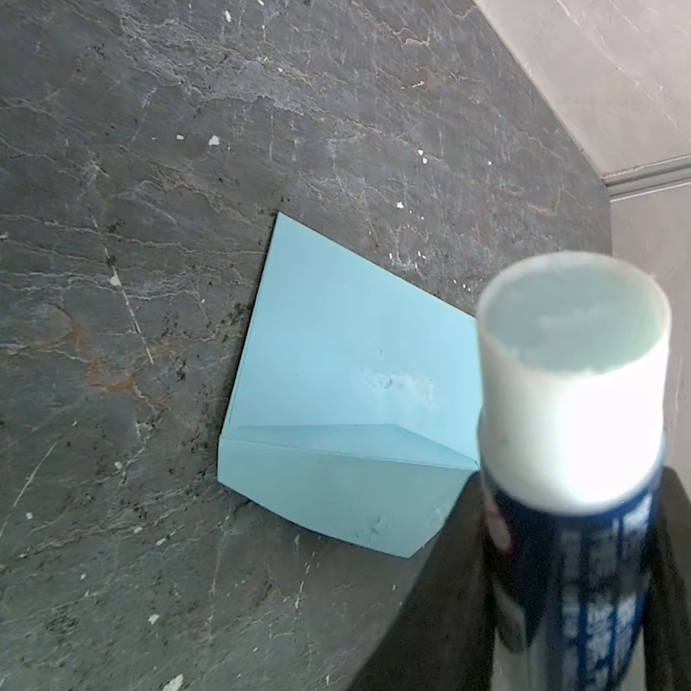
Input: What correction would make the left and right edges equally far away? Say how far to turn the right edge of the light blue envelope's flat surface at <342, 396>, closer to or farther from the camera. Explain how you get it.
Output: Normal (right, down, forward): (0.71, -0.10, -0.70)
Result: turn it closer to the camera by 45 deg
